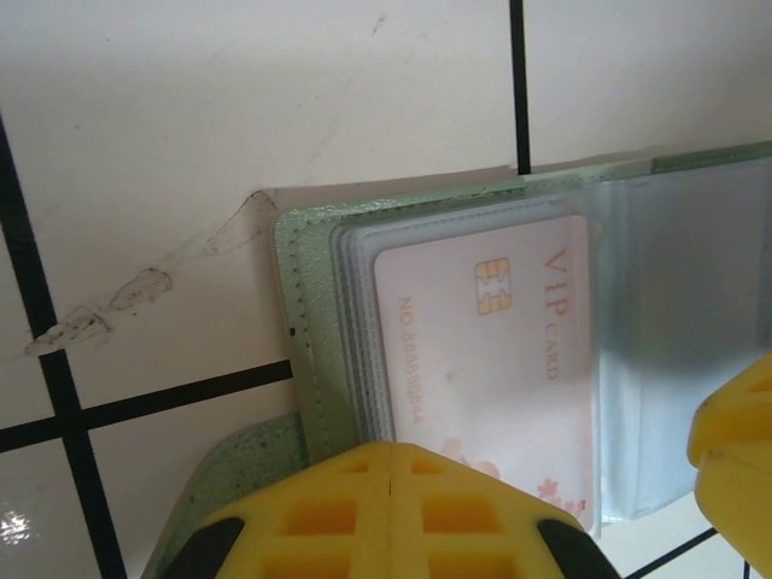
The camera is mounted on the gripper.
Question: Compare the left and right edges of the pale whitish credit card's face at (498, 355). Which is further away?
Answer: the right edge

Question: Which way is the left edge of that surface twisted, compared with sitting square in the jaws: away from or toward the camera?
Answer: toward the camera

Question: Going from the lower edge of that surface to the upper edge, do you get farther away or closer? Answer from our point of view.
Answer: closer

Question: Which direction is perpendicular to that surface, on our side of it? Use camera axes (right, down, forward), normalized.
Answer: x=0.40, y=0.15, z=-0.90

